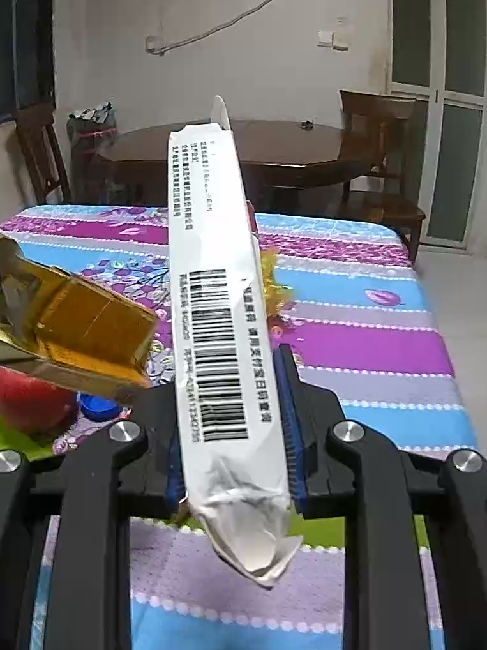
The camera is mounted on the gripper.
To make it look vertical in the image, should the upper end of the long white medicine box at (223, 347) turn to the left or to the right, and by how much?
Turn it right by 6°
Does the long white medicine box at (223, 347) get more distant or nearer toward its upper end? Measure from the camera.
More distant
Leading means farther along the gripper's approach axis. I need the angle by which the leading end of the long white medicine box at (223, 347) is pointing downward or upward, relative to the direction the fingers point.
Up by 46°
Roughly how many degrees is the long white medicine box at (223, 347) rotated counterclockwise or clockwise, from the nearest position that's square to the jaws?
CCW by 9°
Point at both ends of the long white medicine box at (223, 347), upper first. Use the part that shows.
(199, 100) and (252, 588)
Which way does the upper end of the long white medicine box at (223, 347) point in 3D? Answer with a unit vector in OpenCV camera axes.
x=-0.12, y=-0.93, z=0.34
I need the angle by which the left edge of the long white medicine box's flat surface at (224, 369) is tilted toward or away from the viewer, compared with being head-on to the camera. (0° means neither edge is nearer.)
Away by 4°
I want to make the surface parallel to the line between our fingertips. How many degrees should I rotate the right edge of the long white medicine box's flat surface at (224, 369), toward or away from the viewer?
Turn it away from the viewer by 2°
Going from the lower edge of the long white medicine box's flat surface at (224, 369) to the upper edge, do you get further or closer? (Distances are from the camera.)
Further
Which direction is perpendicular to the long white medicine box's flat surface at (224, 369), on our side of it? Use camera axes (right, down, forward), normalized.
x=-0.02, y=-0.34, z=-0.94
